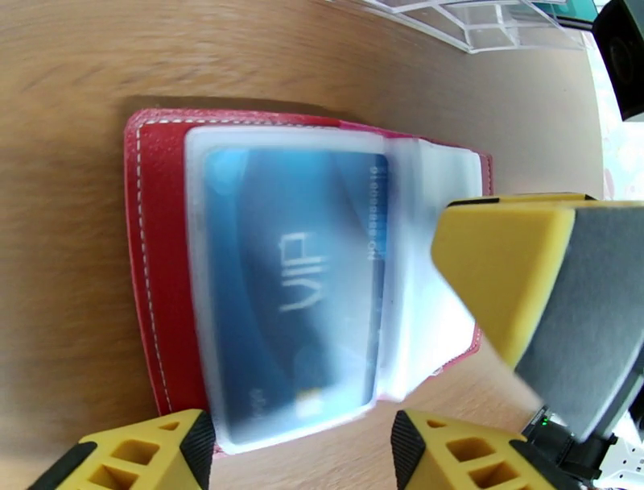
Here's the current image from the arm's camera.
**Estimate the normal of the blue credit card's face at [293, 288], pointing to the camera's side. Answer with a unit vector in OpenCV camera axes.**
(0.49, 0.12, -0.87)

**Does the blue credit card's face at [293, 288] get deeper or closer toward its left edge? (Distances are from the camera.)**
Closer.

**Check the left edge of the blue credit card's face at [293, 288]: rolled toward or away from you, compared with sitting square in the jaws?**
Toward me.

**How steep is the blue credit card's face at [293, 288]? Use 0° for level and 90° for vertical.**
4°.

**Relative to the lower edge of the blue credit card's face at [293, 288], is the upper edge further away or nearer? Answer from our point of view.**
Nearer.

